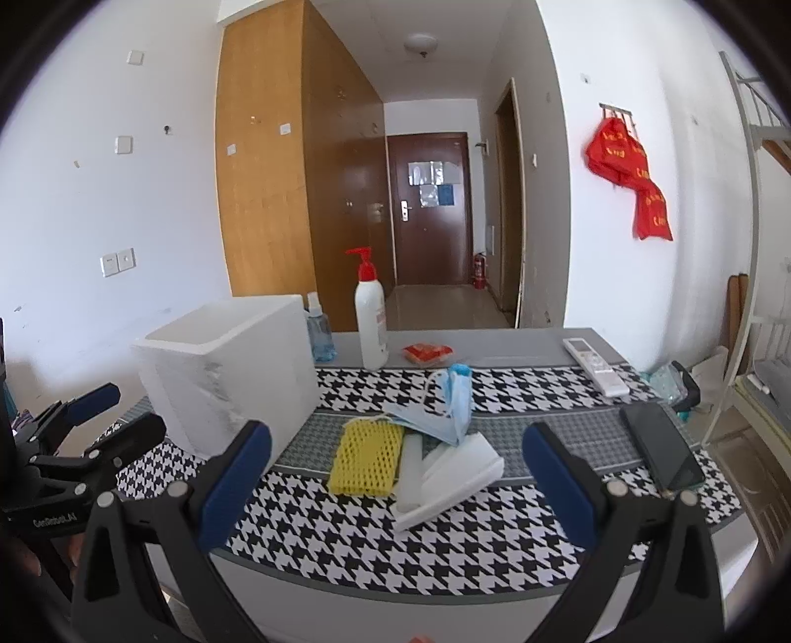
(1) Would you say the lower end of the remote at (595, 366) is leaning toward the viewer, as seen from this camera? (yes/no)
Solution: yes
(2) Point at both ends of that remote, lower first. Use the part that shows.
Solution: (622, 399) and (568, 334)
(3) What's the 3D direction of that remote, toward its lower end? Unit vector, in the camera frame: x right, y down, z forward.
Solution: (-0.12, 0.36, -0.93)
